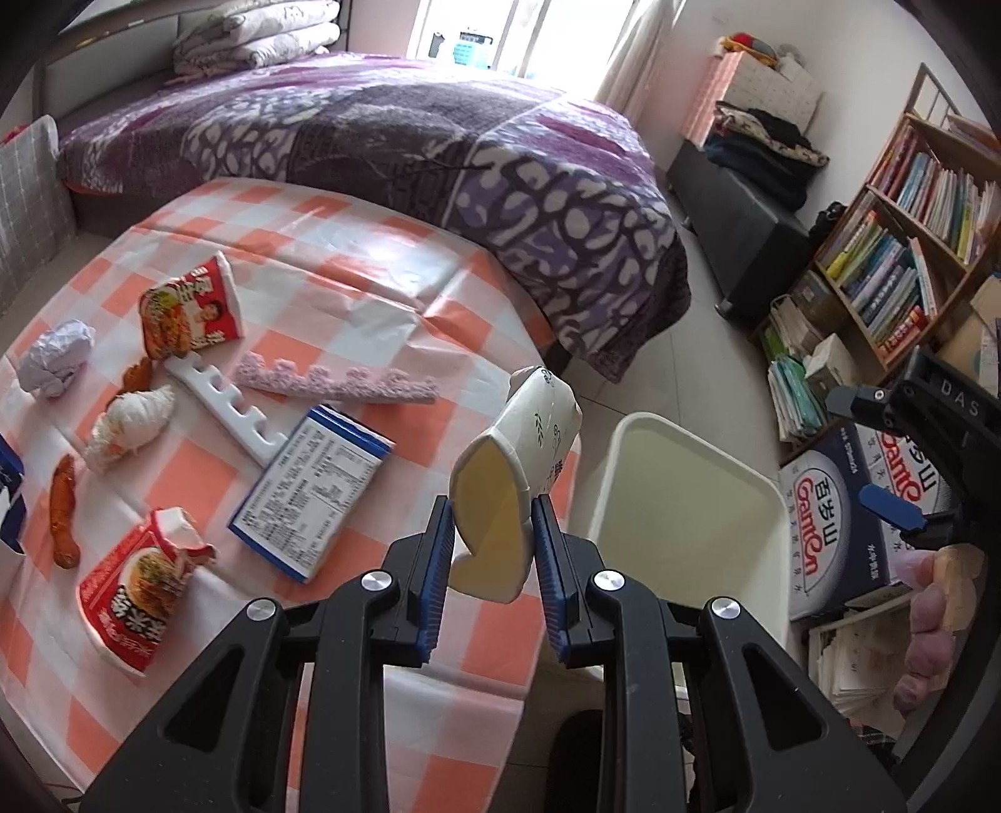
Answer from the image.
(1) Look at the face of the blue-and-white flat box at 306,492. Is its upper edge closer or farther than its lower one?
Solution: farther
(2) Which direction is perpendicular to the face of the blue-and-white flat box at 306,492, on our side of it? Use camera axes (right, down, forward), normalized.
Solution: (0.24, -0.51, -0.83)
